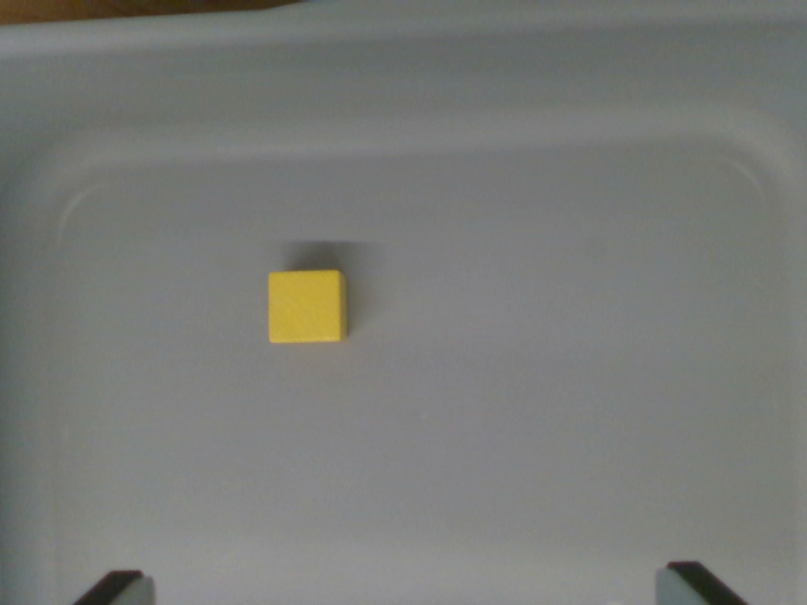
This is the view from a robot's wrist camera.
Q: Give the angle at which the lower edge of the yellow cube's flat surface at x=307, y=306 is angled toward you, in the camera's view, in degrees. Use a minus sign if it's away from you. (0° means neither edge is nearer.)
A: 1
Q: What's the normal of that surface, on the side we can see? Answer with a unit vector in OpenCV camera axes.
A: x=-0.01, y=-0.02, z=-1.00
